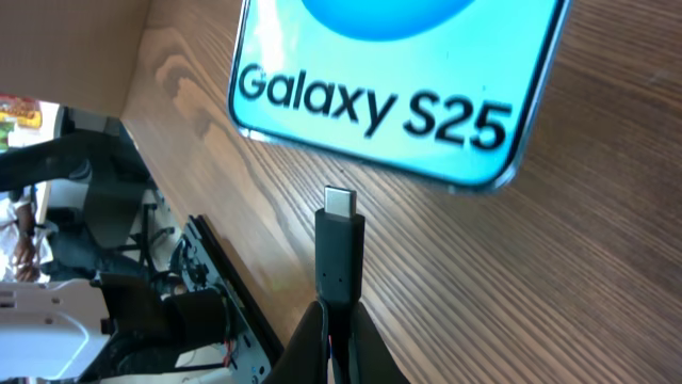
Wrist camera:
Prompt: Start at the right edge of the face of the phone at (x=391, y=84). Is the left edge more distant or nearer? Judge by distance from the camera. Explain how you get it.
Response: Normal (right, down, forward): x=-0.42, y=0.02, z=-0.91
Result: more distant

